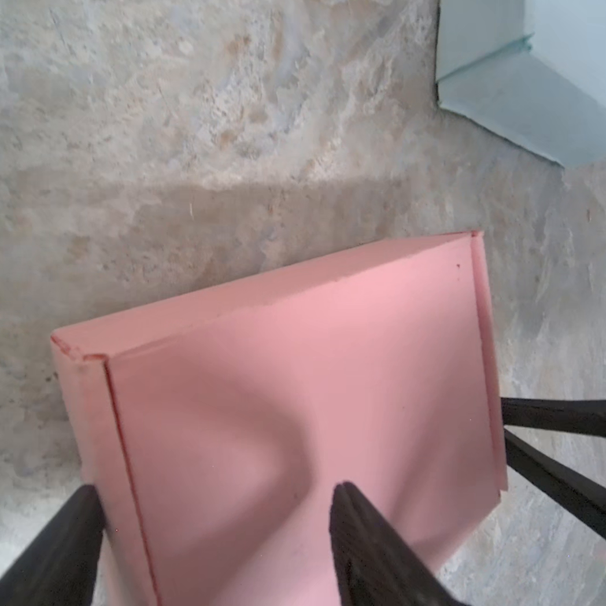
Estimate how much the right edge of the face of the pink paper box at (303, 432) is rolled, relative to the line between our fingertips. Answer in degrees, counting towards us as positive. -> -29
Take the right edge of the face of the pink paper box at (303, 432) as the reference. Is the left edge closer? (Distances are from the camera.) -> yes
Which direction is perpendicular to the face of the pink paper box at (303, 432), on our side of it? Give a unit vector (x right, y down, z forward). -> x=0.68, y=0.03, z=-0.74
